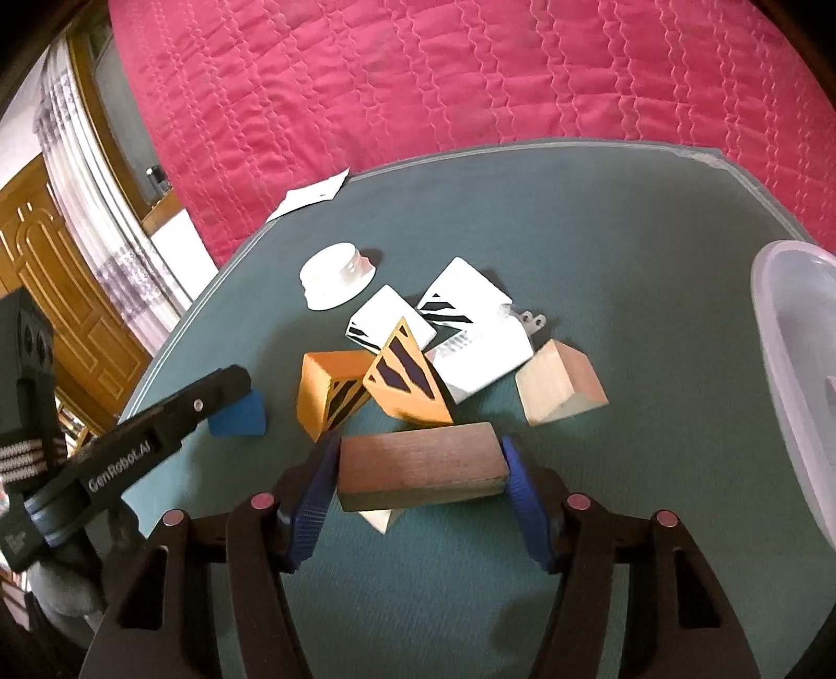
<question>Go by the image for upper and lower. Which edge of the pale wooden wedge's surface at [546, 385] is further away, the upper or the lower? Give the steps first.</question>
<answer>Normal (right, down, forward): (-0.87, -0.25, -0.42)
Result: the upper edge</answer>
